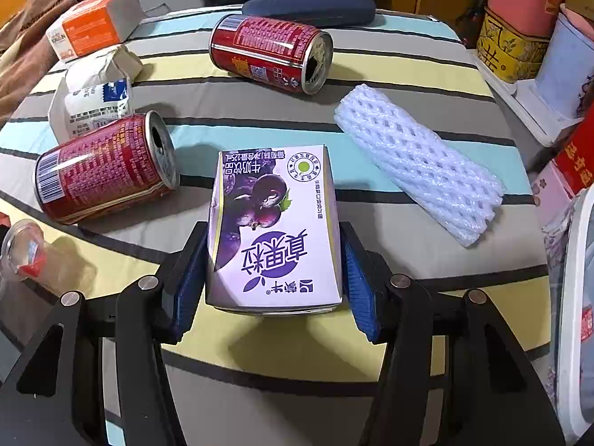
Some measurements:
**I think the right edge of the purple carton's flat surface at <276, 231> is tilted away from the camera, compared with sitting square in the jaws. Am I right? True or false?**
False

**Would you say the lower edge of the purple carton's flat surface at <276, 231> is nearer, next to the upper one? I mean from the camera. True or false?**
True

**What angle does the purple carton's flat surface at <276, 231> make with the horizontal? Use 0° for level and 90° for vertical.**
4 degrees

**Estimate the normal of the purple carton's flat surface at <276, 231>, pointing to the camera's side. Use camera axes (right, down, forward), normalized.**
x=-0.05, y=-0.34, z=-0.94

